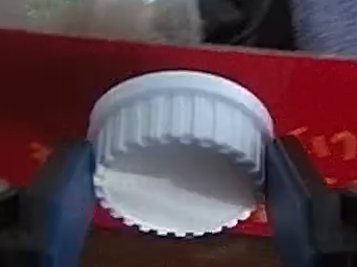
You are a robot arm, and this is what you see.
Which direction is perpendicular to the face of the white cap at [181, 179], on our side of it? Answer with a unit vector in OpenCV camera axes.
(-0.08, 0.65, -0.75)
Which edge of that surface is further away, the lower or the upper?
lower
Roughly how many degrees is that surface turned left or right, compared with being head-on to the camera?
6° left
